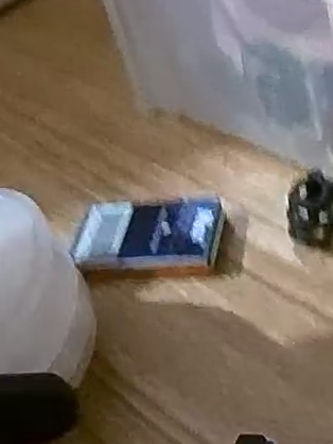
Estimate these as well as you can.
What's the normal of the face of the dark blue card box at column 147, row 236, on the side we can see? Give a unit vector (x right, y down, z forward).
x=-0.27, y=-0.70, z=-0.66
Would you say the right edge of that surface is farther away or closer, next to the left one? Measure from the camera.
closer
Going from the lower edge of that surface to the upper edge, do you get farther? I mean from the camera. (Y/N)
Y
